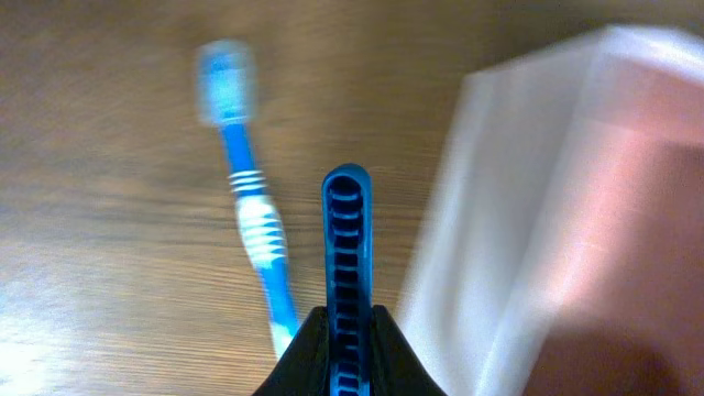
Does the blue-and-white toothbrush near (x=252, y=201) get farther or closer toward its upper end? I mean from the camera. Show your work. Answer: Ends: upper (x=210, y=41); lower (x=294, y=352)
Axis, lower to upper (right, down, forward): x=-0.21, y=-0.96, z=-0.18
Result: closer
